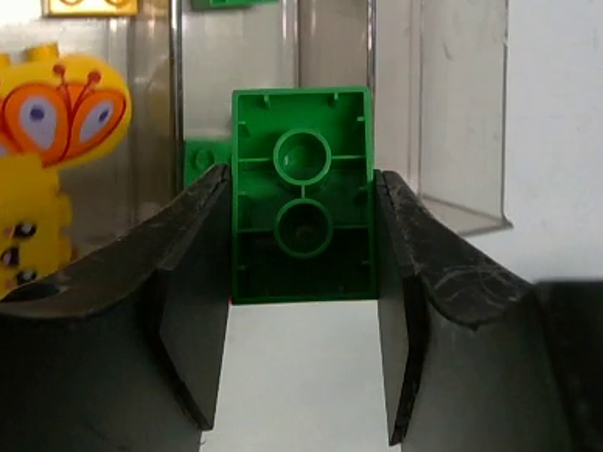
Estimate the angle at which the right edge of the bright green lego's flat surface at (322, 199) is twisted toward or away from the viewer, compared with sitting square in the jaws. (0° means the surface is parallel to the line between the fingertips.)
4 degrees away
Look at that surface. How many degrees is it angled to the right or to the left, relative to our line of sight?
3 degrees right
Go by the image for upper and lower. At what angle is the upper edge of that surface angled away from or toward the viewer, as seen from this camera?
5 degrees away
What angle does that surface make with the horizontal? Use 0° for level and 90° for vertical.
33 degrees
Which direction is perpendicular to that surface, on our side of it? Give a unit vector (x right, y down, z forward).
(0.02, -0.05, -1.00)
